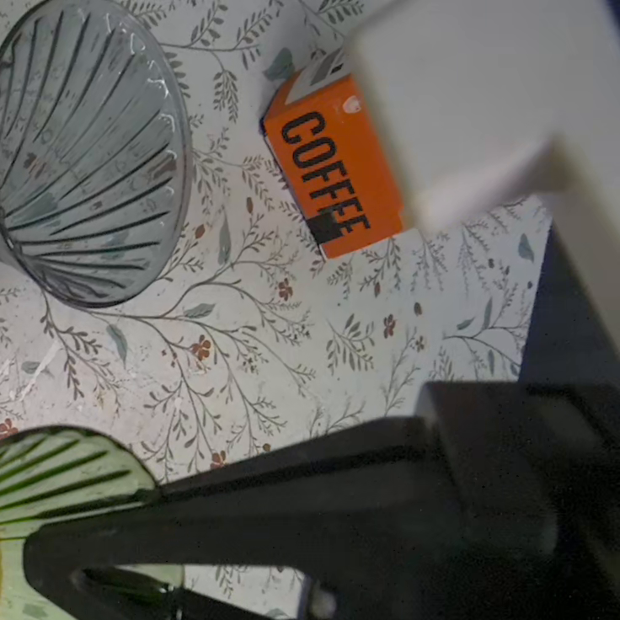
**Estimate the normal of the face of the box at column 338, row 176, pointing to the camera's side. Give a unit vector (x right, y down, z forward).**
[-0.27, 0.64, -0.72]

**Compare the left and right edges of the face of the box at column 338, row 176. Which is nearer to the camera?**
The right edge.

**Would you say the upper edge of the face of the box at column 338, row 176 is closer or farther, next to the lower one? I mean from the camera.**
Closer.

